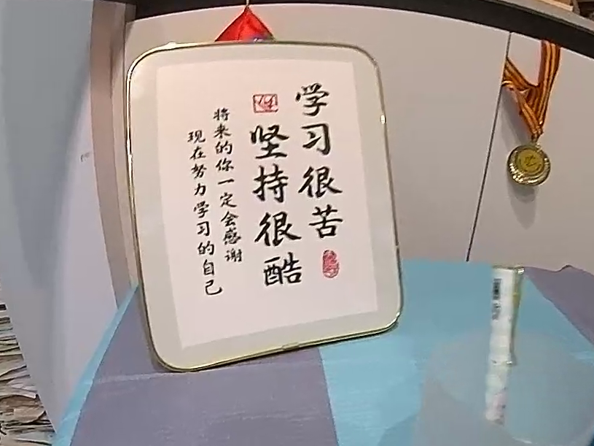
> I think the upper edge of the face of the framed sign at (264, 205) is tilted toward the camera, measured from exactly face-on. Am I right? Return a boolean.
False
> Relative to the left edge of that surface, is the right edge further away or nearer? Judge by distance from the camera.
Further away.
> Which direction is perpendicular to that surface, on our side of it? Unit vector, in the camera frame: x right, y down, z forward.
(0.28, -0.13, -0.95)
